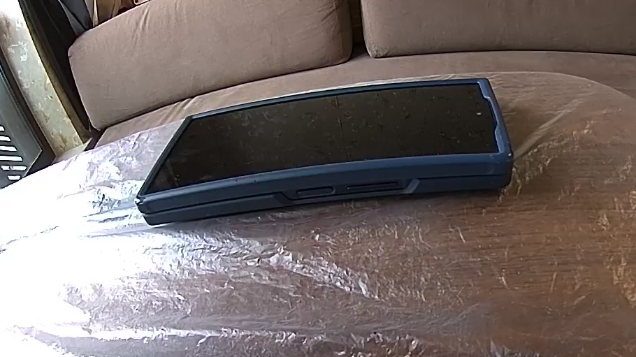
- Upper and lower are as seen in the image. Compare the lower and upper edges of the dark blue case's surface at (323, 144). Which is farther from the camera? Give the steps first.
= Normal (right, down, forward): (-0.22, -0.76, -0.61)
Result: upper
